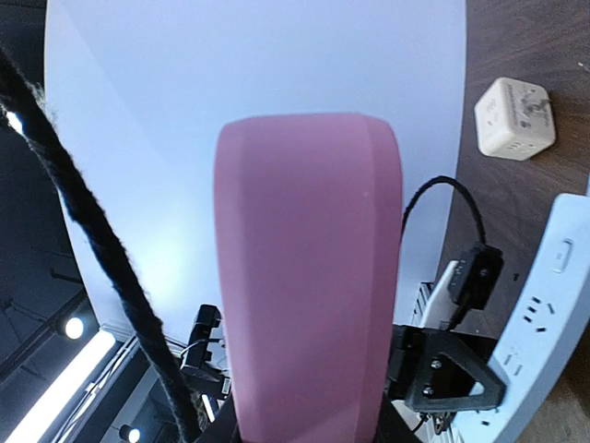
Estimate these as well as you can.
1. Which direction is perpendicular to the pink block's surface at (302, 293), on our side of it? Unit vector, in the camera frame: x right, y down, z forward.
(-0.05, 0.16, -0.99)
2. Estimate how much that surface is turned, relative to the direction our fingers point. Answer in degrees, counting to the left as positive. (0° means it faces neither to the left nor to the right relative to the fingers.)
1
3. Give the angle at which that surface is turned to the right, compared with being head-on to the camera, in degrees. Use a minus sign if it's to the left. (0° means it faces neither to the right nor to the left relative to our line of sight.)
-1
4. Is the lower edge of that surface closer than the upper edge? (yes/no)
no
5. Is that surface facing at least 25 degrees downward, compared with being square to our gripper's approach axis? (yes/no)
no
